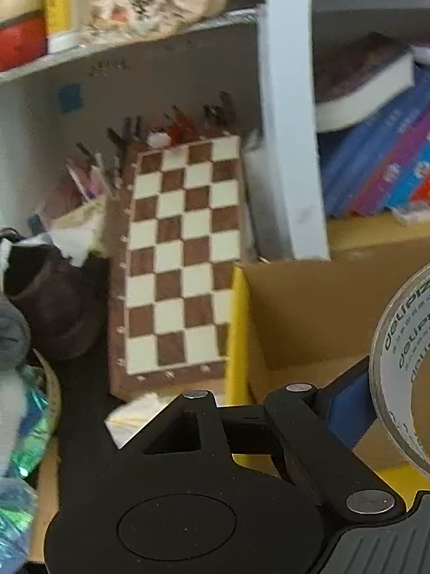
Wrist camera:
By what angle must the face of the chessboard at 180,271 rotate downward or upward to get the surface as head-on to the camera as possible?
turn it down by 29 deg
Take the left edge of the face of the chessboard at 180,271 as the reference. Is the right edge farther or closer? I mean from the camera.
closer
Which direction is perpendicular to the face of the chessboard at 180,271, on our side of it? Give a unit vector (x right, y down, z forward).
x=-0.27, y=-0.43, z=-0.86
